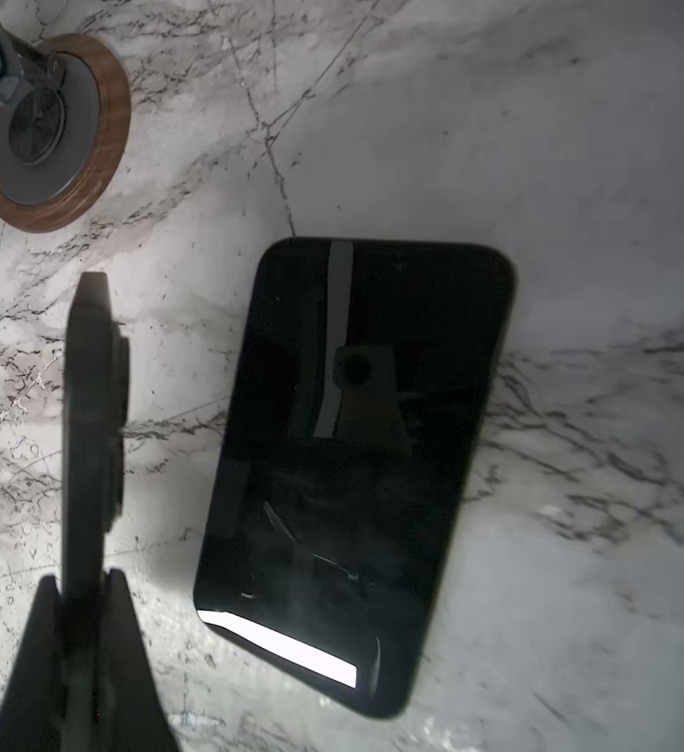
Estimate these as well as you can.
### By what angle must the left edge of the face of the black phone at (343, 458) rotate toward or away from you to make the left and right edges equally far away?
turn it toward me by 1°

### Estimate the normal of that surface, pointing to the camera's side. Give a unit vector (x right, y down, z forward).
x=-0.01, y=0.00, z=-1.00

